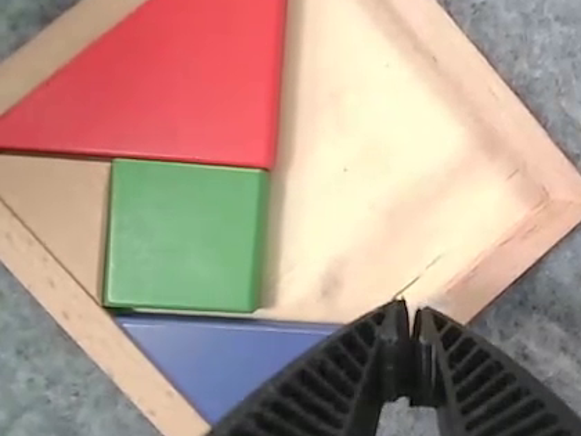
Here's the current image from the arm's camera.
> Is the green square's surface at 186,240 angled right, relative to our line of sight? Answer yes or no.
no
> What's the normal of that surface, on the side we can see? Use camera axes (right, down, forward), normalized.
x=-0.13, y=-0.02, z=-0.99
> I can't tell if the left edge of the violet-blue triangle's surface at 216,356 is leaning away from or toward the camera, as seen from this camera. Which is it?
away
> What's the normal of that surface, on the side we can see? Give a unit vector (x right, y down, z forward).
x=-0.13, y=-0.03, z=-0.99
